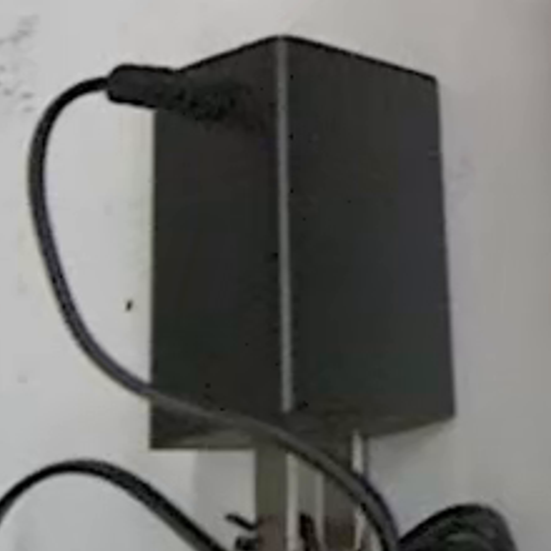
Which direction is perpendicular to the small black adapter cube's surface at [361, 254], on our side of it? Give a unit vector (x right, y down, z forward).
(0.69, -0.16, -0.71)
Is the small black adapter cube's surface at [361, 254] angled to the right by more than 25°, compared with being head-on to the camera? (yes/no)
yes
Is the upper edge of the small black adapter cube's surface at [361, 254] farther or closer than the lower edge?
farther
